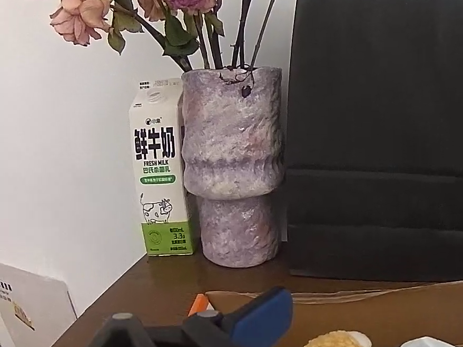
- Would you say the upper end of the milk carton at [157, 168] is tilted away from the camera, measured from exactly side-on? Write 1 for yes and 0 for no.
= 0
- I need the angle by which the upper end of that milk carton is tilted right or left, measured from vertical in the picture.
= 4 degrees left
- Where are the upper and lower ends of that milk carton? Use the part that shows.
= [154, 79] and [168, 257]
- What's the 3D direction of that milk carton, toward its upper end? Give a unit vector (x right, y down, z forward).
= [-0.05, -0.98, -0.21]
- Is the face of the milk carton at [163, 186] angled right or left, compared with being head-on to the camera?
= left
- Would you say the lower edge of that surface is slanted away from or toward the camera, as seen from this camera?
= away
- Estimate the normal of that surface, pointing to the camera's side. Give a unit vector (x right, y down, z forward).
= [-0.13, 0.22, -0.97]
